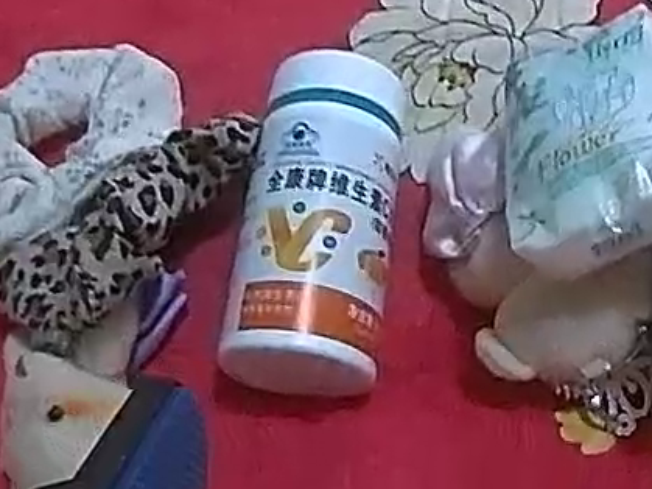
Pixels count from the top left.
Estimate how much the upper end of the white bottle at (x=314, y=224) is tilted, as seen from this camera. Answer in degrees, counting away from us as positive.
28
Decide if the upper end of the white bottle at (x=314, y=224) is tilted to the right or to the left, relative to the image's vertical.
right
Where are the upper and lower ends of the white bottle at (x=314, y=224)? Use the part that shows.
(x=345, y=51) and (x=288, y=397)
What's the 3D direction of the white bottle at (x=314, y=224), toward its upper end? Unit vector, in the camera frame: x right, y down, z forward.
(0.14, -0.89, 0.44)
